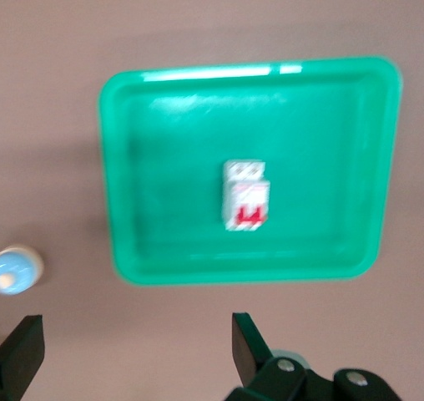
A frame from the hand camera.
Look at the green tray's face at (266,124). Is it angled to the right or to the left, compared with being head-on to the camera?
Right.
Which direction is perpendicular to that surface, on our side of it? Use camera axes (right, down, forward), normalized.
x=0.12, y=0.28, z=-0.95
